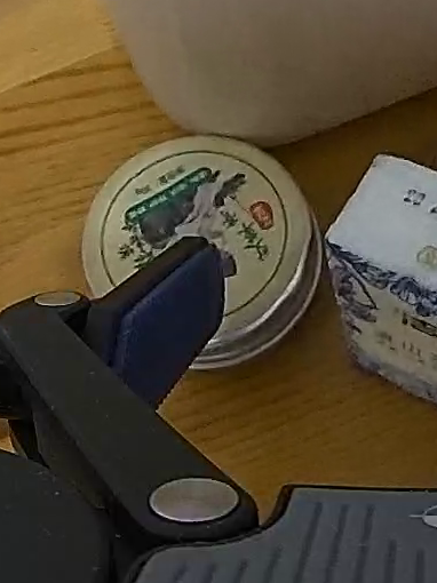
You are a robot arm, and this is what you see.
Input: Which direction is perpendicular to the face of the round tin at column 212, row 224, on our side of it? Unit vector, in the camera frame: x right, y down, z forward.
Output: x=-0.16, y=-0.35, z=-0.92
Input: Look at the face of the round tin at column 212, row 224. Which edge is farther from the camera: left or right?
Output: The left edge.
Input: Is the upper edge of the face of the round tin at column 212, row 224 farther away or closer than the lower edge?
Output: Farther away.
